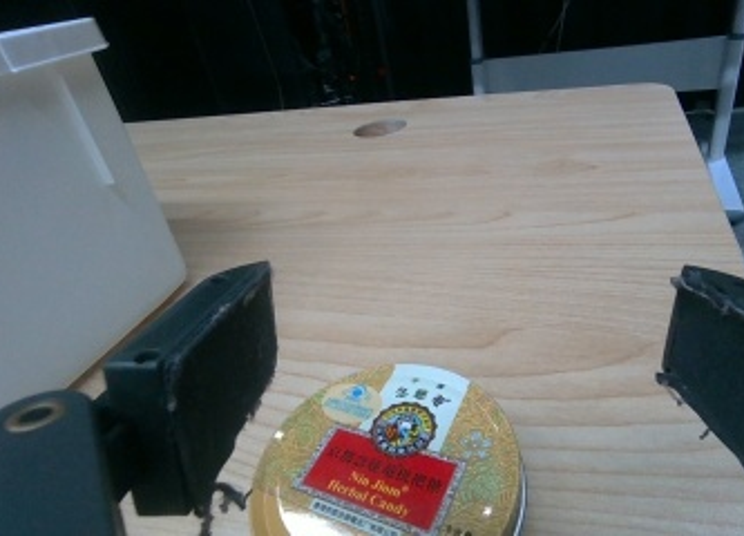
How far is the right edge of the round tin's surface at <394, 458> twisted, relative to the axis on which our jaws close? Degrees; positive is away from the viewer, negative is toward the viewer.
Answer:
-9
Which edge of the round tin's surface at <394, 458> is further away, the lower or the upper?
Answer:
Upper
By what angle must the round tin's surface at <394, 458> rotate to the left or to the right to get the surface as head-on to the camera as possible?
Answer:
Turn it right by 13 deg
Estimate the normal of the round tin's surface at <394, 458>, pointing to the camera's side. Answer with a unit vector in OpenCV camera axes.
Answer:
x=-0.20, y=-0.82, z=-0.54
